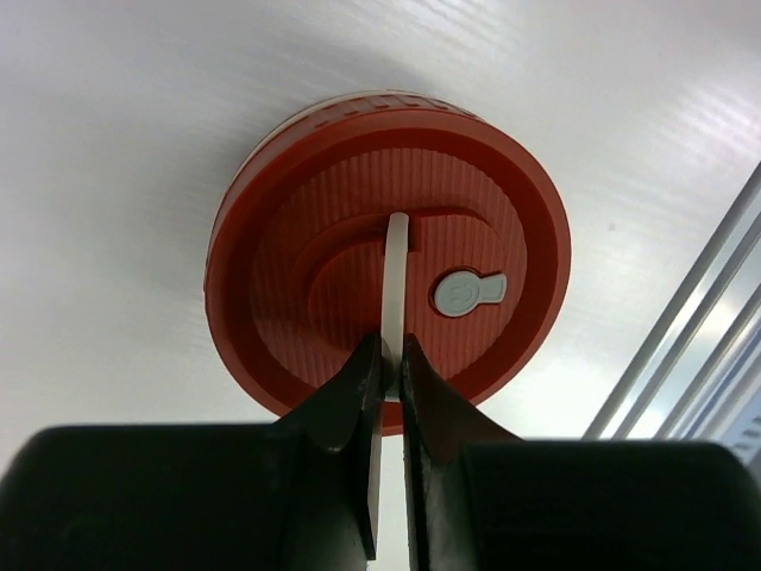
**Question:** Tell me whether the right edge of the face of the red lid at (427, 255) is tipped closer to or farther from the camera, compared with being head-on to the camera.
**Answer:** Farther

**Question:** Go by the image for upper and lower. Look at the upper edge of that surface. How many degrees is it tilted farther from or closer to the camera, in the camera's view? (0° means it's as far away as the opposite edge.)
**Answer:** 26° closer

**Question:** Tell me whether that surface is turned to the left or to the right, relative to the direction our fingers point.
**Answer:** Right

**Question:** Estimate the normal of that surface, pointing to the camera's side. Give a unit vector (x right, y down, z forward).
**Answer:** (0.24, 0.46, -0.85)

